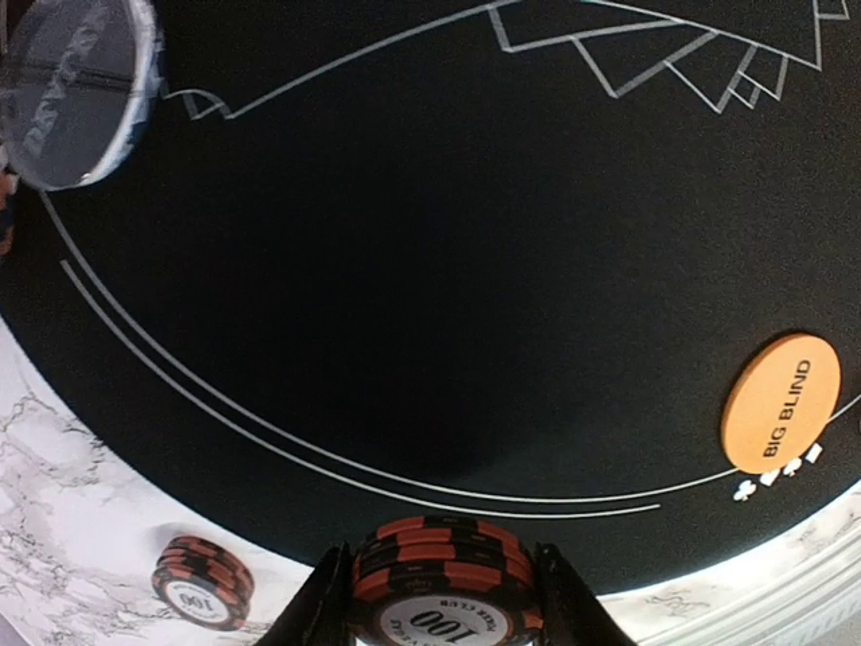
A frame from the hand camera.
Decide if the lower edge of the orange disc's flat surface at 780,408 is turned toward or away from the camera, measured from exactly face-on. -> Away from the camera.
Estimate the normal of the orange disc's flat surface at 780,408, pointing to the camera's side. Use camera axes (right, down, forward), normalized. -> x=-0.04, y=0.31, z=-0.95
